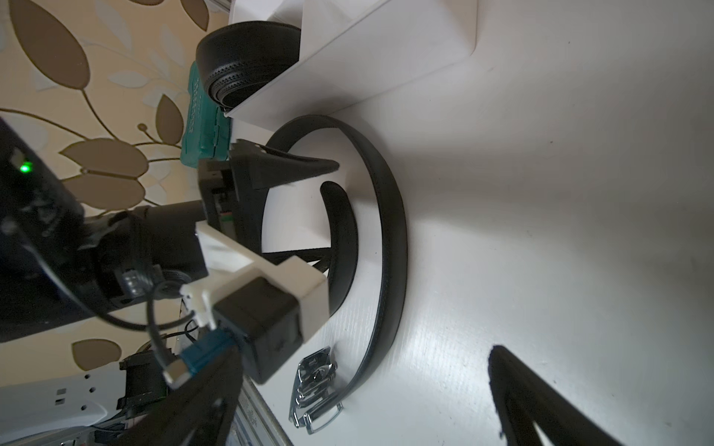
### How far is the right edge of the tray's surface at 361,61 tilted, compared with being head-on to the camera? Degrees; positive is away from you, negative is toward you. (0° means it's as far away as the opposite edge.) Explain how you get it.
Normal (right, down, forward): [-0.05, 1.00, -0.04]
Result: -4

